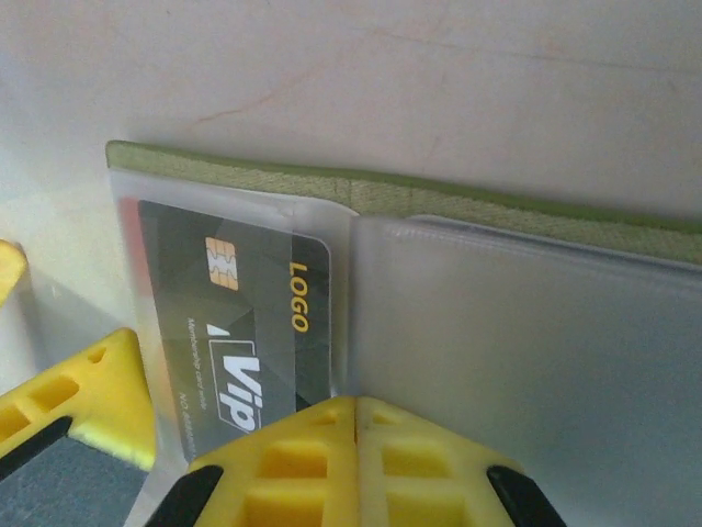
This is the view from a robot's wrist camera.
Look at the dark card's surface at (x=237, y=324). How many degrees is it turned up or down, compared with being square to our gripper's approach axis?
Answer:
up by 6°
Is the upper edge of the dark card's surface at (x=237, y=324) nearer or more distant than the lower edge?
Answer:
nearer
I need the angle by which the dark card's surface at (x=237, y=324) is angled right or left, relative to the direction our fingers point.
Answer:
left by 26°
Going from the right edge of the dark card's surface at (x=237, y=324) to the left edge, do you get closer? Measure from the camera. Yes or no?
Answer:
no
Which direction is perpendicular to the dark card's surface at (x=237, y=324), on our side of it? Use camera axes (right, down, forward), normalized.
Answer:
[-0.45, 0.32, -0.83]
